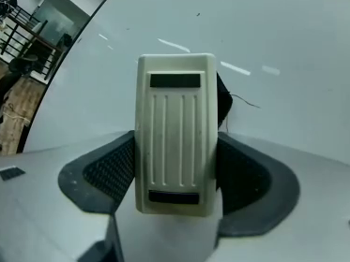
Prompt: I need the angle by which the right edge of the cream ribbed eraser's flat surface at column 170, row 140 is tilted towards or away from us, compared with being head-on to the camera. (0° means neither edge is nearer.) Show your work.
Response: Normal (right, down, forward): [-0.07, 0.20, -0.98]
Result: 6° towards us

